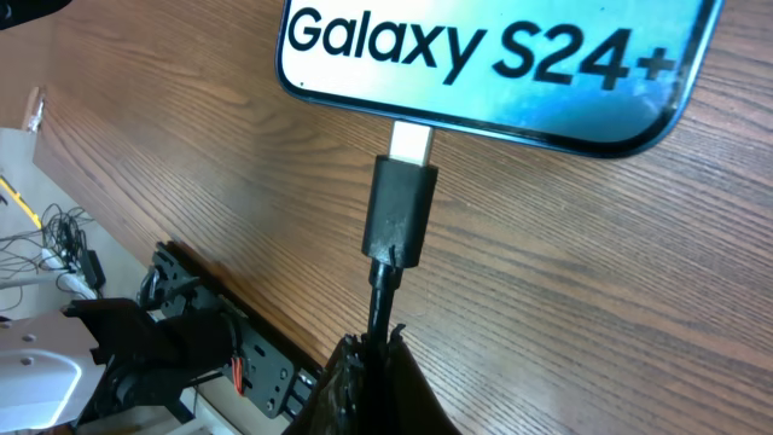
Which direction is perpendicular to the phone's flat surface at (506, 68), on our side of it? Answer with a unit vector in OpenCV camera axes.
x=-0.44, y=0.08, z=-0.89
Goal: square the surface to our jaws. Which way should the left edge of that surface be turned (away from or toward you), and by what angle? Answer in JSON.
{"turn": "toward", "degrees": 26}
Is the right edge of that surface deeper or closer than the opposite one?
Closer
